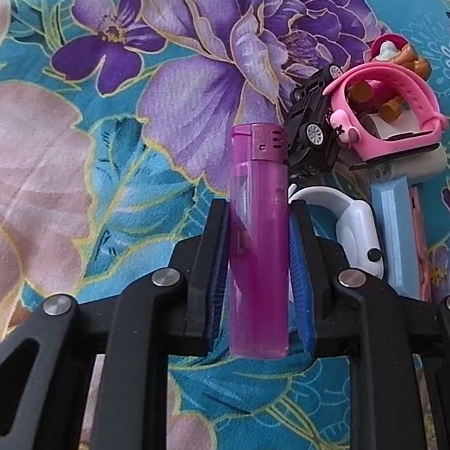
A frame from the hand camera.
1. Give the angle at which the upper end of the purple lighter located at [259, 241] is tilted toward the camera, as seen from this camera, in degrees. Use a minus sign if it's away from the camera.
-2
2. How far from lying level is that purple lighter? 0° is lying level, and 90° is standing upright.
11°
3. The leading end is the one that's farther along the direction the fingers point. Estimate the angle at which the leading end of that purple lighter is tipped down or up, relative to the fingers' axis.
53° up
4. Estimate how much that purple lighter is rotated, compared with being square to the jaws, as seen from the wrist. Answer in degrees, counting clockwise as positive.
0
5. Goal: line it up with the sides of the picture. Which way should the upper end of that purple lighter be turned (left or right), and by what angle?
0°
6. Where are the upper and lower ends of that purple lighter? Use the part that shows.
[259, 122] and [258, 358]
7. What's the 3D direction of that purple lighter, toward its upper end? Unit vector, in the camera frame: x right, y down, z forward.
x=0.03, y=-1.00, z=0.08
